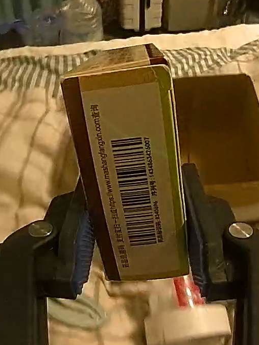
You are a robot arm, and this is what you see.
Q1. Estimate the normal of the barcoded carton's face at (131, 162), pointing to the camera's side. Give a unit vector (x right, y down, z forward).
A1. [-0.06, 0.40, -0.91]

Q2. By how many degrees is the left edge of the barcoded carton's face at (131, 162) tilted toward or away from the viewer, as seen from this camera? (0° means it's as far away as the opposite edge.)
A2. 4° away.

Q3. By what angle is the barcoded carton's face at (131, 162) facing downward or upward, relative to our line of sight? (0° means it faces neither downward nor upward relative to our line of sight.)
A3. 22° down.

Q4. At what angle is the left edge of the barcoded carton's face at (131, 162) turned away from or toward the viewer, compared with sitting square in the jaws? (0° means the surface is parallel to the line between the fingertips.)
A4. 3° away.

